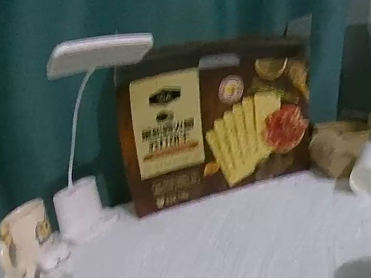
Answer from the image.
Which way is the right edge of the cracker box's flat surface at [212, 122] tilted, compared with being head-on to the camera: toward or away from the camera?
away
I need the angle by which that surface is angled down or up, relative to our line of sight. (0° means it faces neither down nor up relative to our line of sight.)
6 deg down
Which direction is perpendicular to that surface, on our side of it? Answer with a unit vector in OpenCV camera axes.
[0.14, 0.15, -0.98]
